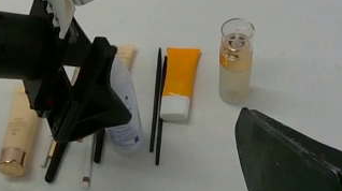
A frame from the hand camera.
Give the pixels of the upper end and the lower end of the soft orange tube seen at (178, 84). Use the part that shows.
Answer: (185, 46) and (172, 121)
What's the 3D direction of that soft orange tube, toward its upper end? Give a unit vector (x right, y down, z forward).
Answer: x=0.14, y=-0.77, z=0.62
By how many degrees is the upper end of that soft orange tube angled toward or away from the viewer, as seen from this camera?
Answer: 41 deg away.
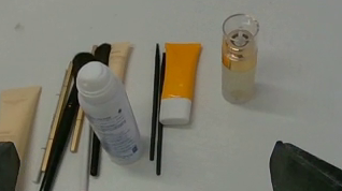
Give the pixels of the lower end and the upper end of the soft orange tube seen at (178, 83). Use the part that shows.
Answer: (174, 125) and (183, 41)
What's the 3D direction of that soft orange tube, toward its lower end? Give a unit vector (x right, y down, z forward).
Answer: x=-0.10, y=0.81, z=-0.58
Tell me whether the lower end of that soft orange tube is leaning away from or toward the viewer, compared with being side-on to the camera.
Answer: Toward.
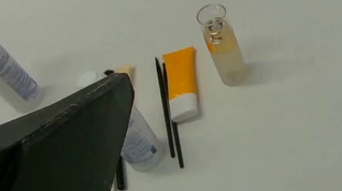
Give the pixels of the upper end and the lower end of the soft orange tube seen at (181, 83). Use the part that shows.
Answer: (178, 47) and (184, 121)
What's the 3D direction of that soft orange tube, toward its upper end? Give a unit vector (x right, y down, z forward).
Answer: x=-0.05, y=-0.74, z=0.67
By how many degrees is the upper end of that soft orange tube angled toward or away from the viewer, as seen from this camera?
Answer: 44 deg away.
